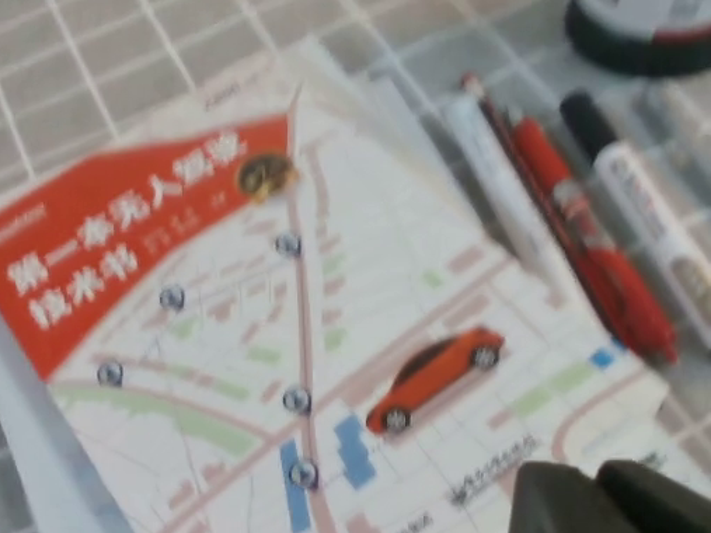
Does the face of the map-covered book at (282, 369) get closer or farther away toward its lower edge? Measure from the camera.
closer
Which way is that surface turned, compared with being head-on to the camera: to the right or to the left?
left
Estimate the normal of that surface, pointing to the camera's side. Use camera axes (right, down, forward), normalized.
(-0.10, -0.56, -0.83)
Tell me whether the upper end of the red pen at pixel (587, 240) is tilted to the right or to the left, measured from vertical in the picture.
left
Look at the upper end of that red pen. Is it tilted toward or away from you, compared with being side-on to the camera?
away
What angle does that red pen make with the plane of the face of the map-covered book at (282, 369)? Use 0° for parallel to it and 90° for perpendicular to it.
1 degree
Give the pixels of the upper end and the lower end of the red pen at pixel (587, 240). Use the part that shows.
(519, 115) and (658, 368)
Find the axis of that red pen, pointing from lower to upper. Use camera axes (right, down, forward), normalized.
(-0.29, -0.78, 0.55)
